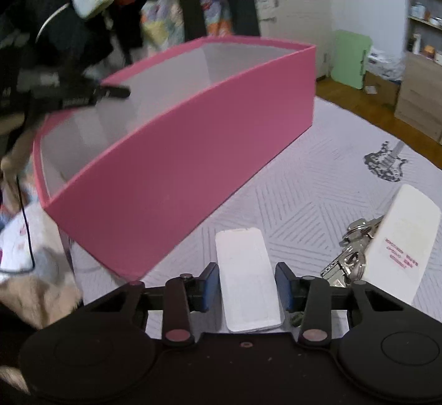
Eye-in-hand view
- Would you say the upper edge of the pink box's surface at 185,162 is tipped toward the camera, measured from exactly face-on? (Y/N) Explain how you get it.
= Normal (right, down, forward): [0.69, 0.46, -0.56]
Result: Y
